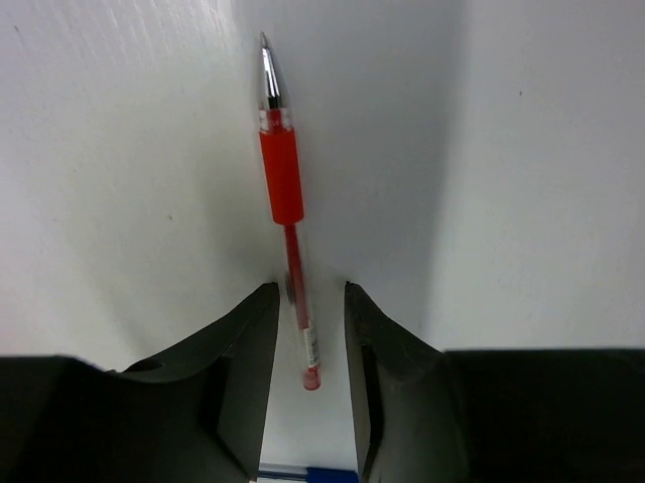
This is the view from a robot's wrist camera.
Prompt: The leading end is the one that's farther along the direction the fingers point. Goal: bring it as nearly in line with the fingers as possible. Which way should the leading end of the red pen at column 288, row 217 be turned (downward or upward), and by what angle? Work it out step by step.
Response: Ends: upper column 263, row 33; lower column 313, row 389
Axis, lower to upper (right, down, forward): [-0.07, -0.83, -0.56]
Fingers: [0.00, -0.76, 0.64]
Result: turn it downward by 74 degrees

